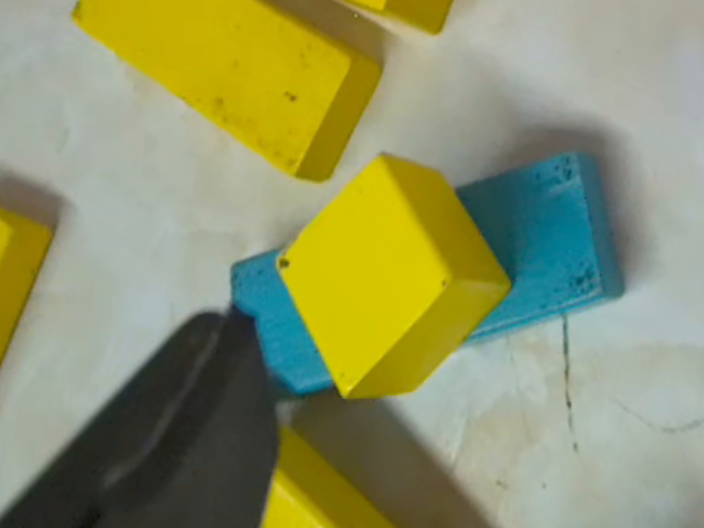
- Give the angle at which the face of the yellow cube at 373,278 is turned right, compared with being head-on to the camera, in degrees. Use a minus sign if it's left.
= -31
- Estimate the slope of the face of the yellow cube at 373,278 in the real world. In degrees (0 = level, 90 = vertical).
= 2 deg
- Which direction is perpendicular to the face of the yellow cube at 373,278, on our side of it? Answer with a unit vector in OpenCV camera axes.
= (-0.53, -0.08, -0.84)
